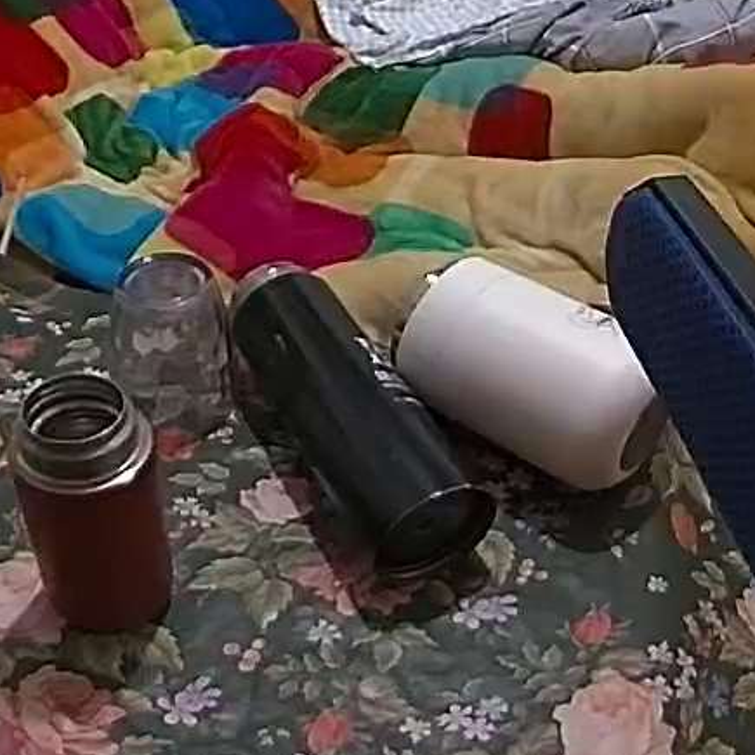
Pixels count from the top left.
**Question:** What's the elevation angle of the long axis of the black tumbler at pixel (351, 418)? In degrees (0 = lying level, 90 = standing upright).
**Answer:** 1°

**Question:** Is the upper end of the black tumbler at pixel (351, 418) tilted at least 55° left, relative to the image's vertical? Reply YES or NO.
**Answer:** NO

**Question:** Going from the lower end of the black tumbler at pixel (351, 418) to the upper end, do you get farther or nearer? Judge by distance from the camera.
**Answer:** Farther

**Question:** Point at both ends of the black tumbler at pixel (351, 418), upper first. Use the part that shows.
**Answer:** (254, 271) and (448, 561)

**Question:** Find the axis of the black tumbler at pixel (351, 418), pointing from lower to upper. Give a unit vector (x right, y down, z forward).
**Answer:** x=-0.44, y=-0.61, z=0.66

